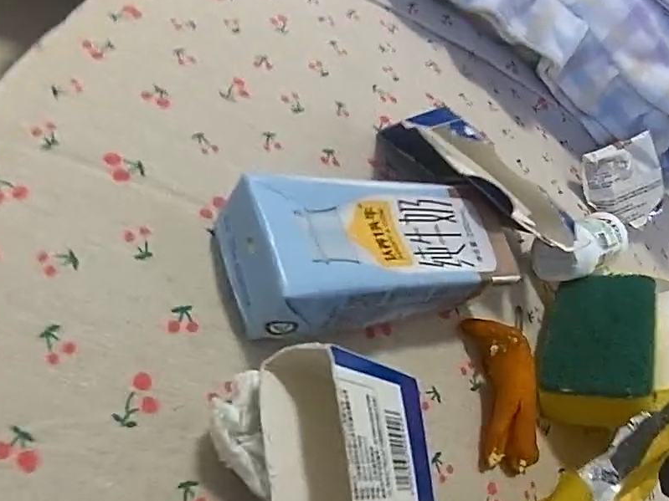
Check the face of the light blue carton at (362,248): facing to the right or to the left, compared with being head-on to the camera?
To the right.
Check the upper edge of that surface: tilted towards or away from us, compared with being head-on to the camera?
Away from us.
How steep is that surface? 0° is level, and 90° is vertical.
1°.
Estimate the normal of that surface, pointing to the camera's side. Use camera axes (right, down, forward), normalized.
[0.50, -0.48, -0.72]
